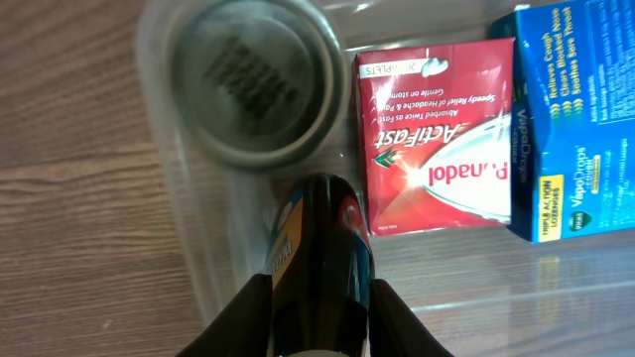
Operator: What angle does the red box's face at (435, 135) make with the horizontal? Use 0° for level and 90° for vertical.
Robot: 4°
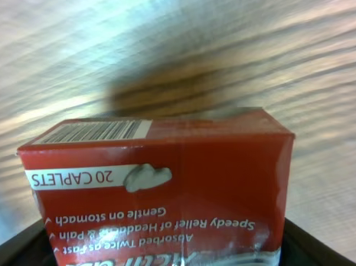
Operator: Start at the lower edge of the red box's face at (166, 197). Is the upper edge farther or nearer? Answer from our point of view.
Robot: nearer
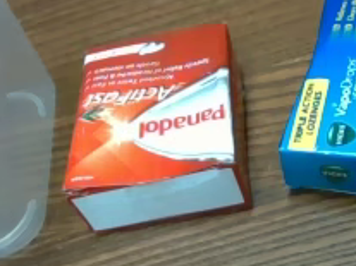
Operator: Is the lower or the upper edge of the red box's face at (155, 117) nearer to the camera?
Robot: lower
